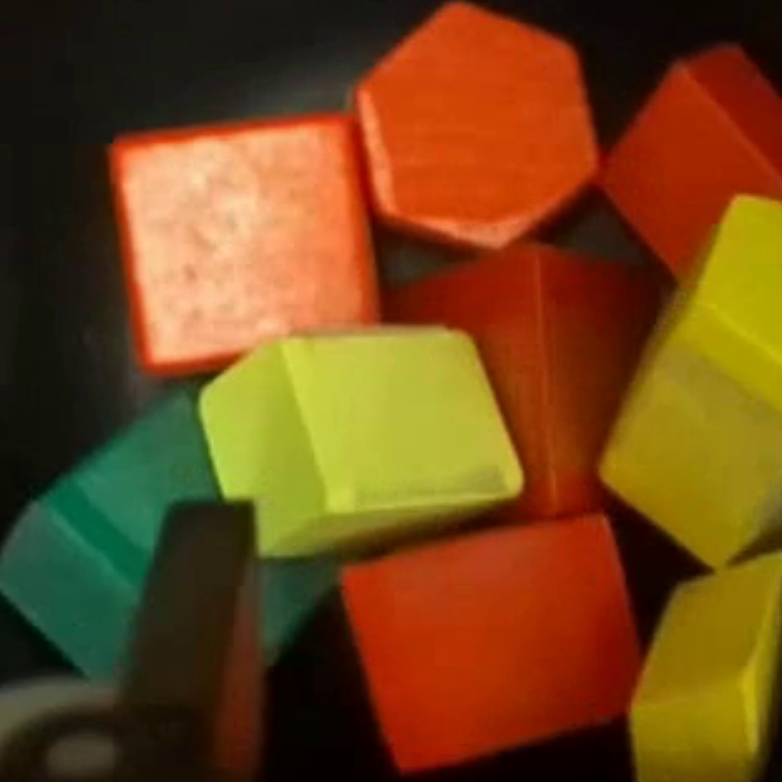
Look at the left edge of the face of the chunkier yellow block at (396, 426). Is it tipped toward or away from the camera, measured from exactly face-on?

toward

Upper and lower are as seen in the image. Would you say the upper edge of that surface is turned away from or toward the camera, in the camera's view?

away

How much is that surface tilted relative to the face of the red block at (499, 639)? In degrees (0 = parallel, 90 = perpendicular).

44°

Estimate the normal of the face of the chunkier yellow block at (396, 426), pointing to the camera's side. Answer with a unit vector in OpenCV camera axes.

(0.49, -0.44, -0.75)

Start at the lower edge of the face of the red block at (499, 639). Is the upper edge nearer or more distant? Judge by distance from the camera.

nearer

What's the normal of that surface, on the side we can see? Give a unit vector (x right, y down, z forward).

(0.04, 0.11, -0.99)

